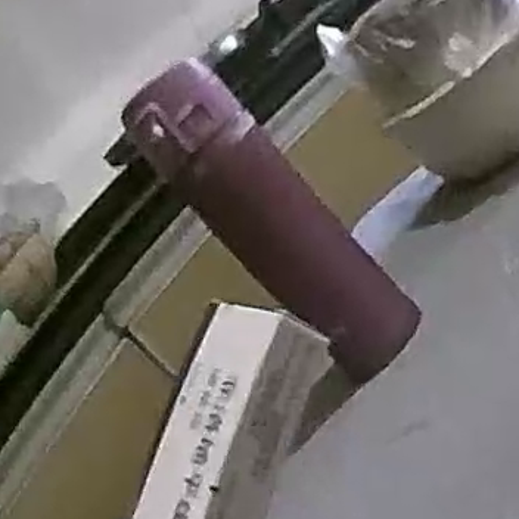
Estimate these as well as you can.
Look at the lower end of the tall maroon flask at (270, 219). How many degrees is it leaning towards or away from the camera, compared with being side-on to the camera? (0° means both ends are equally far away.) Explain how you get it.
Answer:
Ends: lower (399, 352); upper (150, 81)
Axis, upper to lower (right, down, forward): (0.71, 0.69, 0.17)
Result: 9° away from the camera
